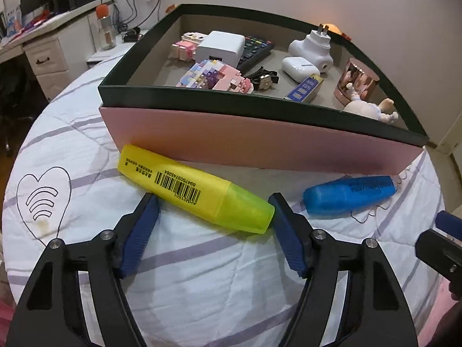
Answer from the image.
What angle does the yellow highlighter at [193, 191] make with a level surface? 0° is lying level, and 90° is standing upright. 5 degrees
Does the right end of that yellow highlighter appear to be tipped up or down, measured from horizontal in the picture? down
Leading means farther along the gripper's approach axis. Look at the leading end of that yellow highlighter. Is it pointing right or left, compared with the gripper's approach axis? left
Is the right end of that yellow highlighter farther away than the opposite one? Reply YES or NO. NO
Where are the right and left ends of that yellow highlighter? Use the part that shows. [270, 222] and [119, 154]
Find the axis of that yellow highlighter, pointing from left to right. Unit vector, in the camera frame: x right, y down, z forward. [0.92, 0.36, -0.13]
